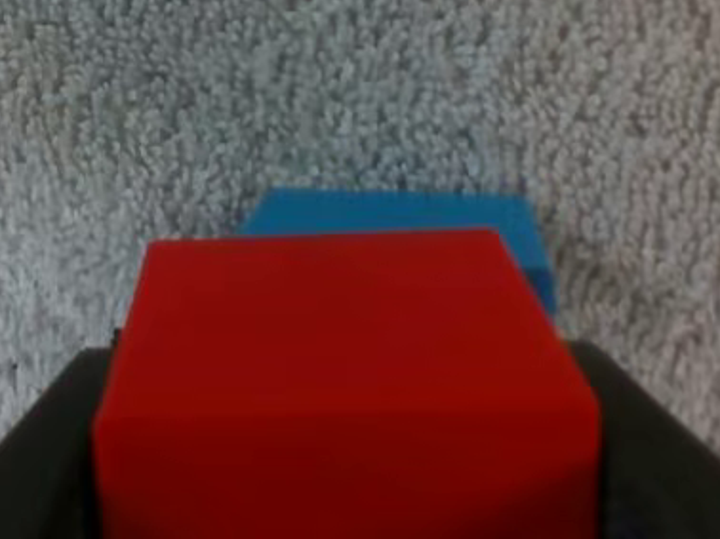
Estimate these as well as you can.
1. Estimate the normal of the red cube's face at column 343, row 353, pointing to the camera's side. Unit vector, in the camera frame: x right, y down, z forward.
x=-0.02, y=-0.92, z=-0.39
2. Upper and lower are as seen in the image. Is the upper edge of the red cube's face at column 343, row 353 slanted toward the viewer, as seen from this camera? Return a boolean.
false
